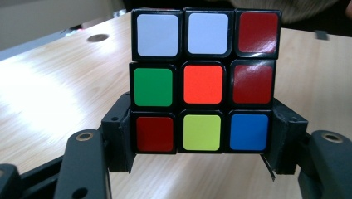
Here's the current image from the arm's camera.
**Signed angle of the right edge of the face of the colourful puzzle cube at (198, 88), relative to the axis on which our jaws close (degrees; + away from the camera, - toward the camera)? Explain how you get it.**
Normal (right, down, forward): [-0.04, 0.15, -0.99]
Line between the fingertips: [1.00, 0.00, 0.00]
Result: -2

